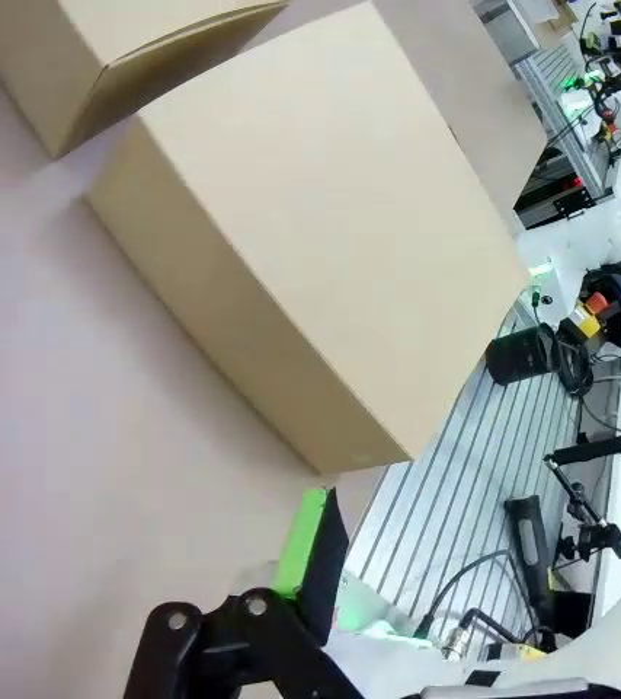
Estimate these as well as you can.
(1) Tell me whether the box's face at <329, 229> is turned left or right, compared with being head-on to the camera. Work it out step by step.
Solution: Normal (right, down, forward): (0.61, -0.22, -0.76)
Result: Right.
